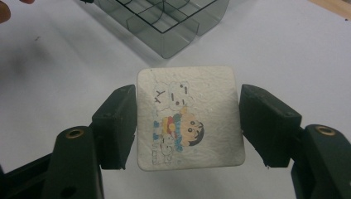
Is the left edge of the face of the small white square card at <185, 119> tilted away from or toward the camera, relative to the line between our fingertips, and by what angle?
0 deg
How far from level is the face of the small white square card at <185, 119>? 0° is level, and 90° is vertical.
17 deg
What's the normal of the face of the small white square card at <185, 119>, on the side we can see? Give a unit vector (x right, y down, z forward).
(0.01, -0.23, -0.97)
